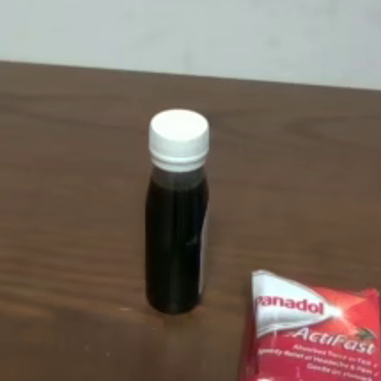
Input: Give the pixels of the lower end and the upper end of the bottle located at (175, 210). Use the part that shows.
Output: (174, 312) and (176, 111)
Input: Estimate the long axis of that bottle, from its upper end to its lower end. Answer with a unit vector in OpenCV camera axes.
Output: x=-0.02, y=0.86, z=0.50
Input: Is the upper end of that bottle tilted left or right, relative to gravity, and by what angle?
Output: 0 deg
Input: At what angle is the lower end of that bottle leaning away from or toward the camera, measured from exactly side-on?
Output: away by 33 deg
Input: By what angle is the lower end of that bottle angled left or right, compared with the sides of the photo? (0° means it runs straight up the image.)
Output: left by 1 deg
